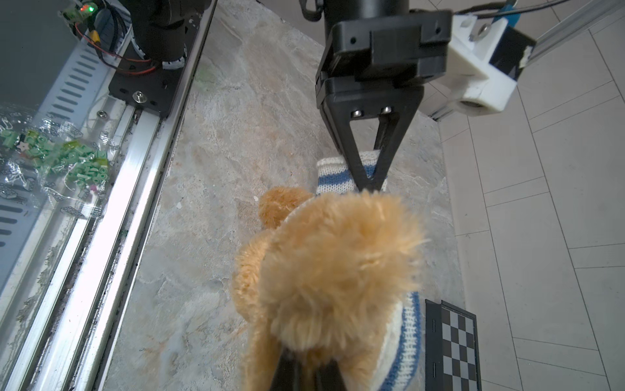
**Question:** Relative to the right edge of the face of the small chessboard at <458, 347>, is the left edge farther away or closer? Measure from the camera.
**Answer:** Closer.

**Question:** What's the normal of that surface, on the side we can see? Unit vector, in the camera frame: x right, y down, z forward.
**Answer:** (0.51, -0.31, -0.80)

